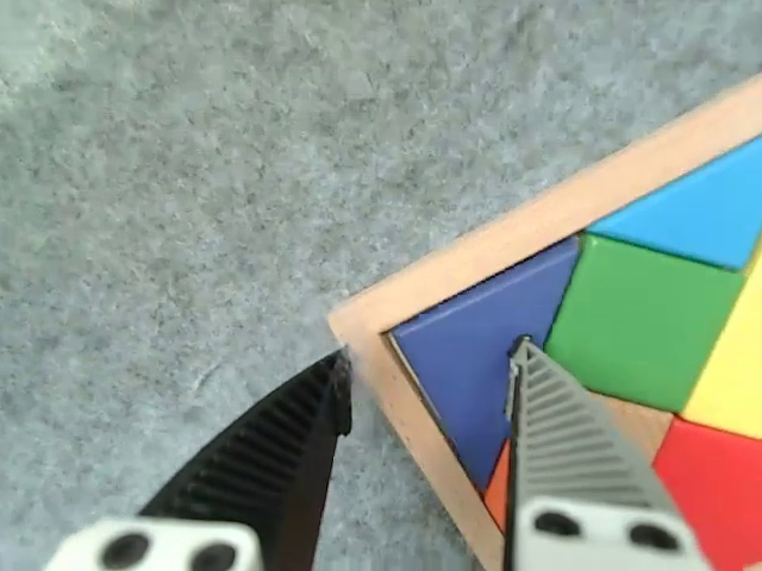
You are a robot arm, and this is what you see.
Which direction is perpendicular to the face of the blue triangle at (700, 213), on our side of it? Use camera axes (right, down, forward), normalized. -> [-0.09, 0.27, -0.96]
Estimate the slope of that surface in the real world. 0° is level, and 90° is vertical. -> 1 degree
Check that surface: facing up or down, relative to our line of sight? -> down
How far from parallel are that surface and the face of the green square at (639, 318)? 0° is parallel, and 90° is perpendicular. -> 0 degrees
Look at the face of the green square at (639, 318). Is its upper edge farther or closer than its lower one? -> closer
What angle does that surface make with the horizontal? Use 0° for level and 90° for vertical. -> 1 degree
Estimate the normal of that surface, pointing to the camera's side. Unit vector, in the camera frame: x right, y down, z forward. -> [-0.09, 0.27, -0.96]
